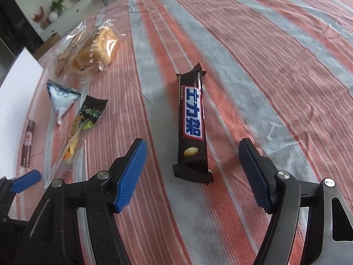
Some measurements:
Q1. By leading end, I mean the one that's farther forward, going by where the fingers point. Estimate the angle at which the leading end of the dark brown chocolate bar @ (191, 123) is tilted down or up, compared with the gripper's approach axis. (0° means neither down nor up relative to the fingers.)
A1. up by 39°

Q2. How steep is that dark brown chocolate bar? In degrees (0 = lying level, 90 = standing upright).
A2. 1°

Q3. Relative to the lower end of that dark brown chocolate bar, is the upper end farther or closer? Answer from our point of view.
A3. farther

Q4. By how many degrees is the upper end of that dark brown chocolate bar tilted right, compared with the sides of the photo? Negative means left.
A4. -1

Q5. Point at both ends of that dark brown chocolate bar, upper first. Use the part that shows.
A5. (190, 62) and (191, 184)

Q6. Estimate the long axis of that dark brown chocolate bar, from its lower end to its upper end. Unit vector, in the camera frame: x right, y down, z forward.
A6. (0.03, -0.91, 0.41)

